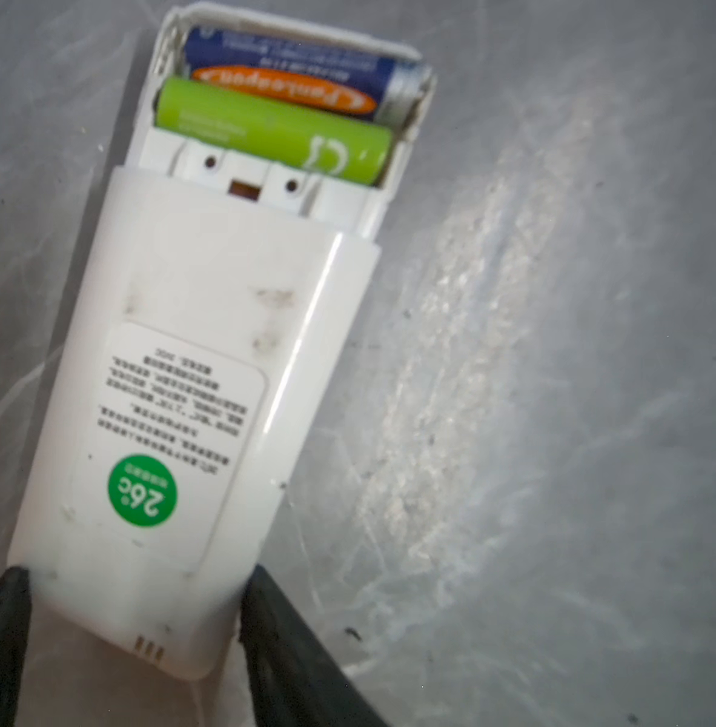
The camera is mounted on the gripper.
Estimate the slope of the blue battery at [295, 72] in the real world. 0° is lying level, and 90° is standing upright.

3°

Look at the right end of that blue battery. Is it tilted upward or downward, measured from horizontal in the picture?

Down

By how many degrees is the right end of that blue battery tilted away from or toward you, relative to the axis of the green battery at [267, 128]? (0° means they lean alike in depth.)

1° toward

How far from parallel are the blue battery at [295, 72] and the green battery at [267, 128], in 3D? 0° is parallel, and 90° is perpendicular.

2°

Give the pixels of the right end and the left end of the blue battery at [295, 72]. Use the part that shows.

[419, 97] and [183, 49]

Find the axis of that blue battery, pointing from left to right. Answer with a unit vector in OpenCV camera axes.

[0.91, 0.33, 0.26]

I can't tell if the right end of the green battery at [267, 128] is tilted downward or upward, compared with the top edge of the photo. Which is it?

Down

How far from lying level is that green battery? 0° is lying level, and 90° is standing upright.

1°

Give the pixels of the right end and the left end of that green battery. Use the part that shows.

[386, 161] and [157, 98]

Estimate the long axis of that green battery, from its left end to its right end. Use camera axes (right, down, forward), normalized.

[0.89, 0.34, 0.29]

